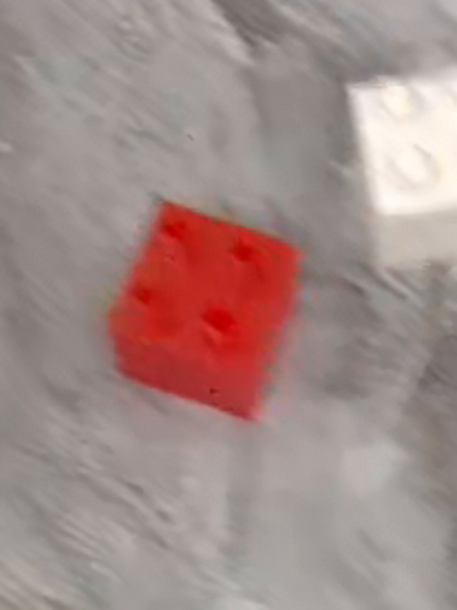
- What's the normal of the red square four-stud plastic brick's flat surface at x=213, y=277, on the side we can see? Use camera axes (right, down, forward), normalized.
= [-0.09, -0.49, -0.86]
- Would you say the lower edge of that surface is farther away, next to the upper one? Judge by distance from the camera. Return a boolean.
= False
